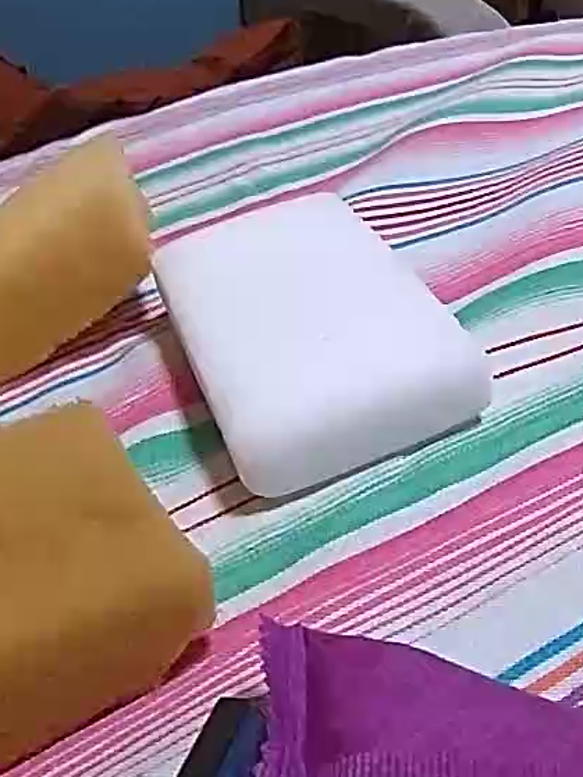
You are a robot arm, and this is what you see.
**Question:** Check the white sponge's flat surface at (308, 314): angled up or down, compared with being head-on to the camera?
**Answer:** up

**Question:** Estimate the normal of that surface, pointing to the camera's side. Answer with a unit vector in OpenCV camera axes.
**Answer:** x=-0.18, y=-0.76, z=-0.63

